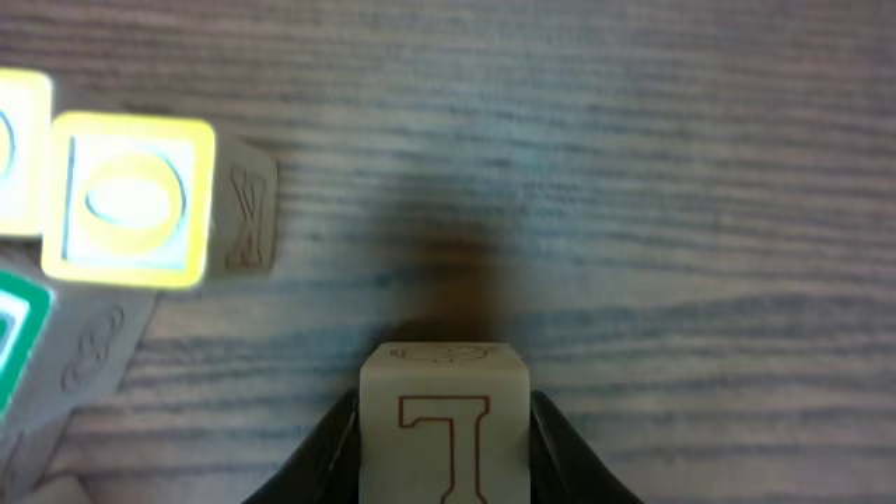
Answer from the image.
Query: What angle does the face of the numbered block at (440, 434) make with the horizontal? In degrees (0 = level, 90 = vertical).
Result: 4 deg
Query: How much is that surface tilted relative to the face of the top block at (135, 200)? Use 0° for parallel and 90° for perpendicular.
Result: 4 deg
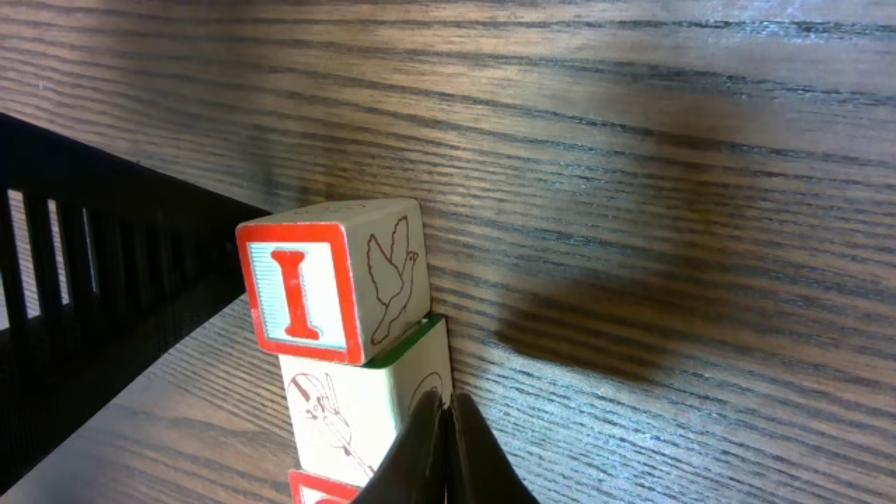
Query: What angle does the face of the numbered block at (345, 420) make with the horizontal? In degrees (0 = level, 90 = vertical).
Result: 2 deg
